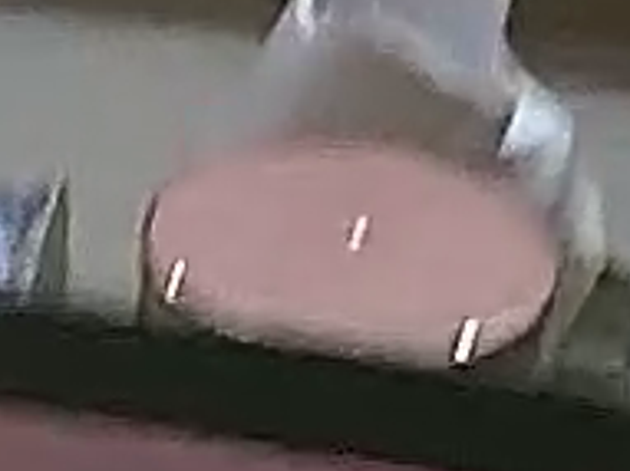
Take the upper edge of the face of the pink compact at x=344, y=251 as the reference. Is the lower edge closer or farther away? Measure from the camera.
Closer
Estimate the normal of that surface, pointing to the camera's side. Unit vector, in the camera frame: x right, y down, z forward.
x=0.06, y=-0.85, z=-0.52
